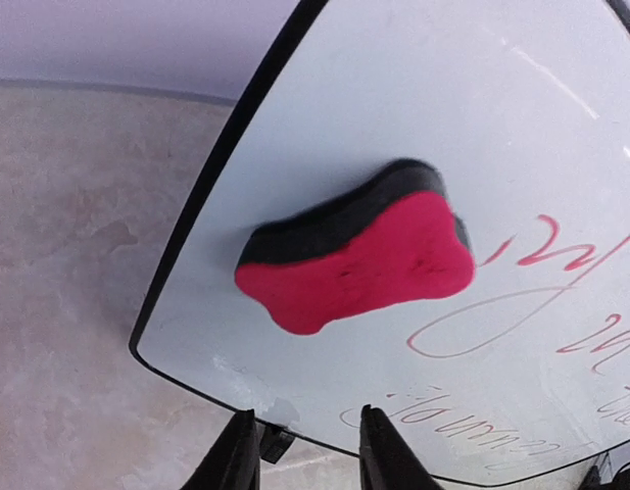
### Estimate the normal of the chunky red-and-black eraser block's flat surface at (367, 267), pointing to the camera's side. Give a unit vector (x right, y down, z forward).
x=-0.17, y=0.64, z=-0.75

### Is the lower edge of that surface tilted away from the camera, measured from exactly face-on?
yes

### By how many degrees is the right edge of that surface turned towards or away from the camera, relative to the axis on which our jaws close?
12° towards

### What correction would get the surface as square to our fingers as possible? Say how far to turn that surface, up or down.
turn it 14° up

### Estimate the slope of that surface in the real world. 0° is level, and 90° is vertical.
80°

